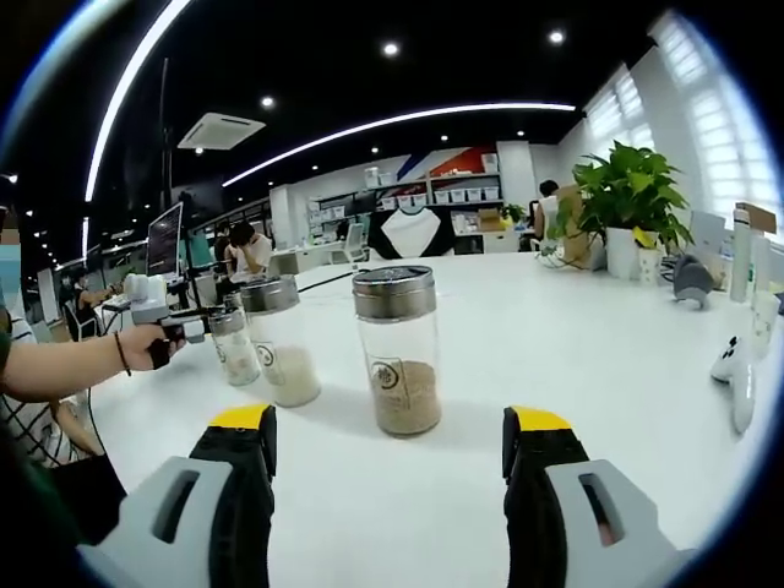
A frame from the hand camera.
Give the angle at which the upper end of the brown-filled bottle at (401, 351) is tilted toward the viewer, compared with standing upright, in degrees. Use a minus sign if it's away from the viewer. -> -3
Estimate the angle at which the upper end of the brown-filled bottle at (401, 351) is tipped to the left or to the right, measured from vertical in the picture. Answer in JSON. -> {"direction": "left", "degrees": 5}
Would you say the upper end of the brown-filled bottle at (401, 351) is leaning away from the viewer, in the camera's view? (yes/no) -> no
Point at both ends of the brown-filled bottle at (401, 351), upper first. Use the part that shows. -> (393, 266) and (409, 435)
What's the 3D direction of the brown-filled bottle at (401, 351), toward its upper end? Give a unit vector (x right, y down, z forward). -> x=-0.10, y=-0.97, z=-0.20
